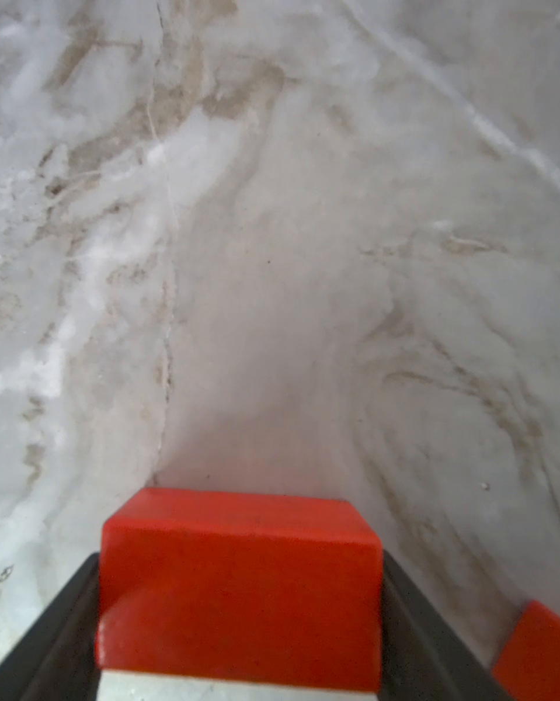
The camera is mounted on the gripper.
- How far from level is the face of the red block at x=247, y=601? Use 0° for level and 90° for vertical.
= 1 degree
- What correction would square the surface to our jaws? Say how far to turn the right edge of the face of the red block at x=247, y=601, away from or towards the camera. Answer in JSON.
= {"turn": "away", "degrees": 3}
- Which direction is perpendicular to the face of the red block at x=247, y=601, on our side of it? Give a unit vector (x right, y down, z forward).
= (0.07, -0.08, -0.99)
